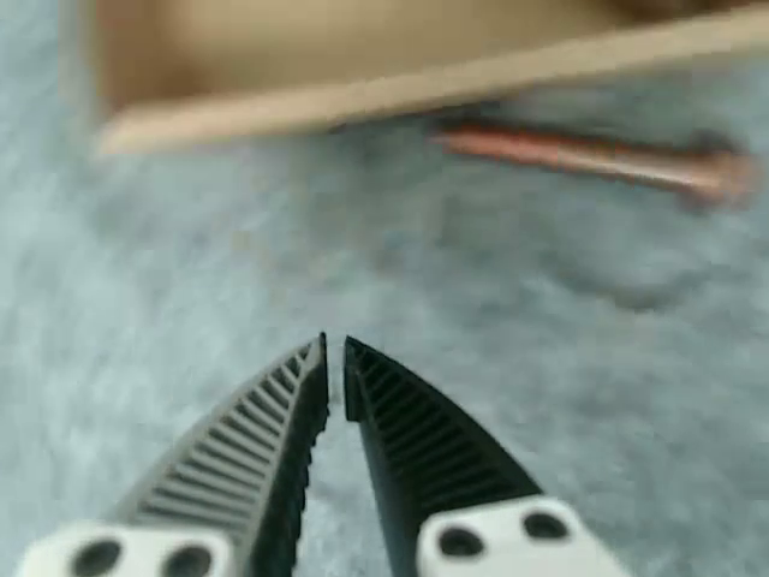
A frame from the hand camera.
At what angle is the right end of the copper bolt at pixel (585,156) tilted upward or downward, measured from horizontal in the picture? 9 degrees downward.
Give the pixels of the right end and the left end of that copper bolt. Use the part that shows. (757,185) and (437,132)
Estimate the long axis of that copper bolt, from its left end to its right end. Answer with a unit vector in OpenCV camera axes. x=0.99, y=0.15, z=0.03
